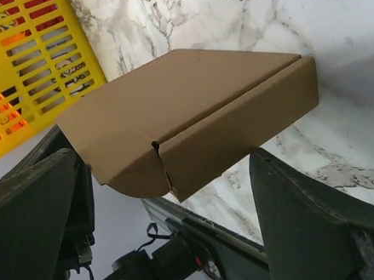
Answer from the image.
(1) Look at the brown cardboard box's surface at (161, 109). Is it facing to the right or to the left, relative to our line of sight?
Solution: left
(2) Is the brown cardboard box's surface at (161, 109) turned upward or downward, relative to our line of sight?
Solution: up
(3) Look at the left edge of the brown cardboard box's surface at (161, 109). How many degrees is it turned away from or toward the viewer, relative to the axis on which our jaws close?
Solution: away by 22°
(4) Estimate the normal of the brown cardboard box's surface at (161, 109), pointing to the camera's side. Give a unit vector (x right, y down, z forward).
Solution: [-0.36, -0.81, -0.47]
